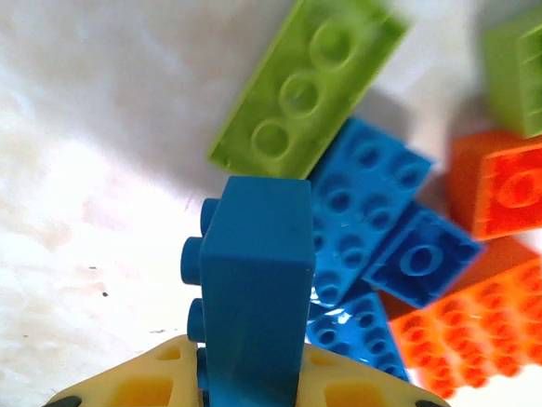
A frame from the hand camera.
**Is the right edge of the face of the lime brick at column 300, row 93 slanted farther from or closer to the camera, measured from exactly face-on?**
Farther.

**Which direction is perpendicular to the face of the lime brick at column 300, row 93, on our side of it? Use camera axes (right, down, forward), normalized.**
(0.15, 0.38, -0.91)

